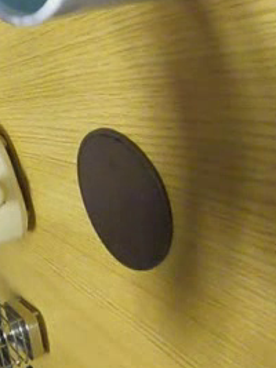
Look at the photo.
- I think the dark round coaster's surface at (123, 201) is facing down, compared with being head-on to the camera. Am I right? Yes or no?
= Yes
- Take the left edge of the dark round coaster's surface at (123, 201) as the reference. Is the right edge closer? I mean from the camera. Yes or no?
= Yes
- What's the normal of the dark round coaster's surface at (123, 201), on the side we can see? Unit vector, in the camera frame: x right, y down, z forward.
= x=-0.69, y=0.40, z=-0.60
